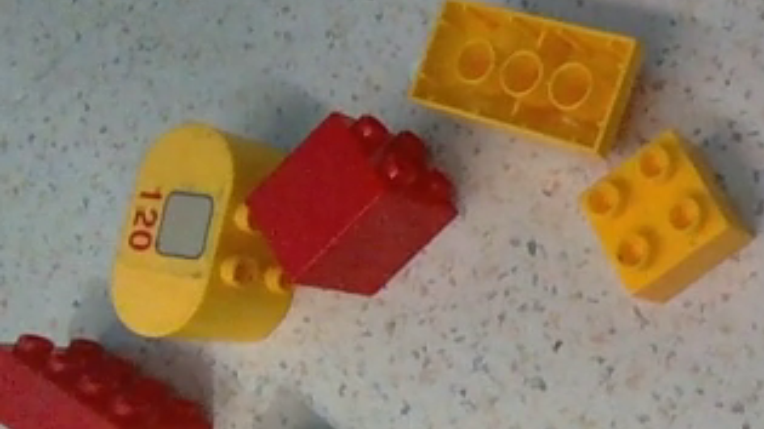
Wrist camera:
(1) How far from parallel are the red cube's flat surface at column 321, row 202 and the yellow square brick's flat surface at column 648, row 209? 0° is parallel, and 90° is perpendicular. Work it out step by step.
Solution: Normal (right, down, forward): x=-0.64, y=-0.19, z=-0.75
Other normal: x=-0.64, y=-0.18, z=-0.74
Result: 1°
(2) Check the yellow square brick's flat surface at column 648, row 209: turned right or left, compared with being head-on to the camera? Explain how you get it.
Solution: Normal (right, down, forward): x=-0.64, y=-0.18, z=-0.74
Result: left
